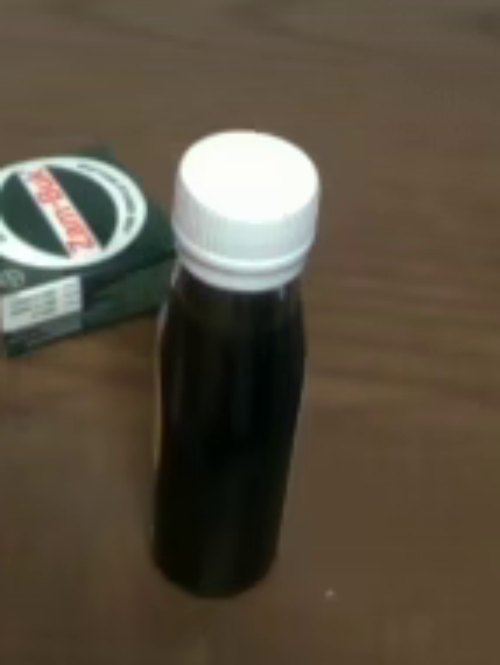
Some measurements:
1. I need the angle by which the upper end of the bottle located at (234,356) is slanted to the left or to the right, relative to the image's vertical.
Right by 5°
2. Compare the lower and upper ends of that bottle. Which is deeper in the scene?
Lower
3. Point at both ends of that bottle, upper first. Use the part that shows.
(253,133) and (213,597)
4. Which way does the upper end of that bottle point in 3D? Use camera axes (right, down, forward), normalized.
x=0.08, y=-0.81, z=-0.59
